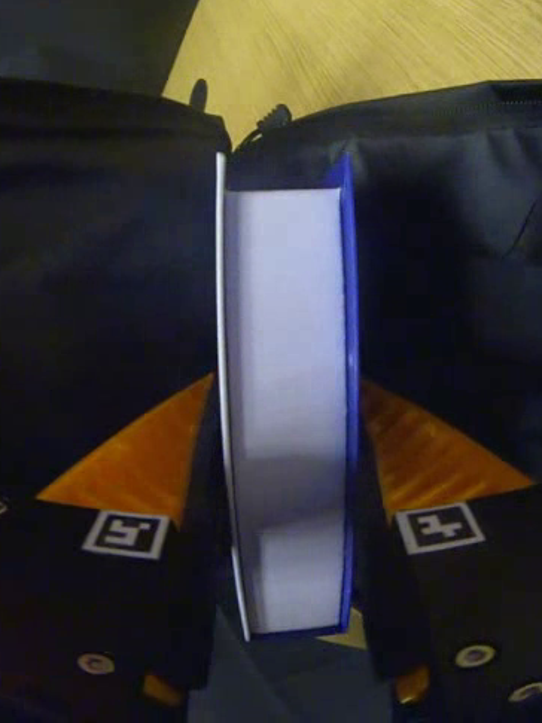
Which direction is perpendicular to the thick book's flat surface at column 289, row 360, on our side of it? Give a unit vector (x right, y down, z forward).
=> (0.01, 0.10, -0.99)
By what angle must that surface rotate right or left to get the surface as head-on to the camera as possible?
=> turn it left by 3 degrees
